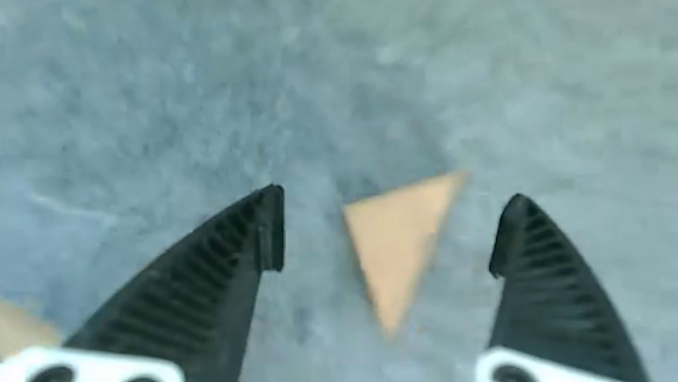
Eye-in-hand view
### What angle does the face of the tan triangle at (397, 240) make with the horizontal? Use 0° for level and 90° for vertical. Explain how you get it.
Normal (right, down, forward): (0.04, -0.02, -1.00)
Up: (0.01, -0.01, -1.00)
Result: 1°

